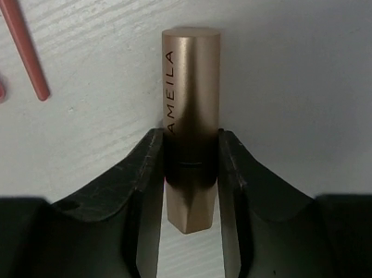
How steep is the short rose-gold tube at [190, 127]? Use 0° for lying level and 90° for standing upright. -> 1°
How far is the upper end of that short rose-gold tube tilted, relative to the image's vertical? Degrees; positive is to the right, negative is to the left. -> -1
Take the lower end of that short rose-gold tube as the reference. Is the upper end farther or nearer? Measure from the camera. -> nearer
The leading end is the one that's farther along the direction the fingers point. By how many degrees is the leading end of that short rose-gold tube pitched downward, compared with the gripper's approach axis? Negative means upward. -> -58
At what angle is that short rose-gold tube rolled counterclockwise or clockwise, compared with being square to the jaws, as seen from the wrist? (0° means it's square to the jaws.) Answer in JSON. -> {"direction": "none", "degrees": 0}
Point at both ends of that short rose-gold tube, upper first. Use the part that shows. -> [189, 28] and [191, 233]
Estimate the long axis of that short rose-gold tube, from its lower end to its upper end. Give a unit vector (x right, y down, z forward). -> x=-0.01, y=-0.91, z=-0.42
